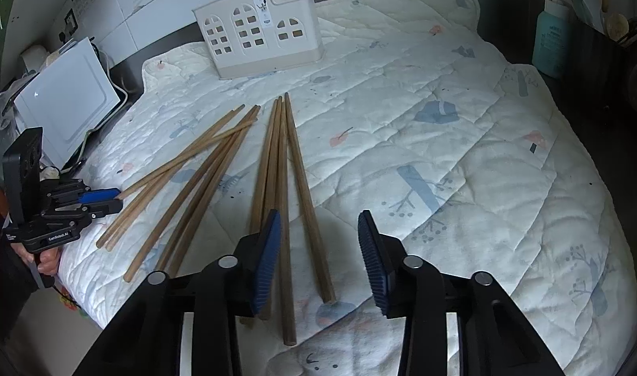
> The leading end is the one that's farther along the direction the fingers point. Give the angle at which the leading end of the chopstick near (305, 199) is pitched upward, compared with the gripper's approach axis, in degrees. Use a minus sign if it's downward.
27
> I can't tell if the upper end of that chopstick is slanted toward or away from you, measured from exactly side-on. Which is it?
away
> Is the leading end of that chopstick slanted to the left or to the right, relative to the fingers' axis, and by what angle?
12 degrees left
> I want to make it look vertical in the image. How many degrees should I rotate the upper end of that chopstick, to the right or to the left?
turn it 12 degrees right
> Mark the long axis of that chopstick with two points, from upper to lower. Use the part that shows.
(284, 92) and (329, 303)
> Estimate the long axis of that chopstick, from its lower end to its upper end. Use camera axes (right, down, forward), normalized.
(-0.20, -0.75, 0.64)
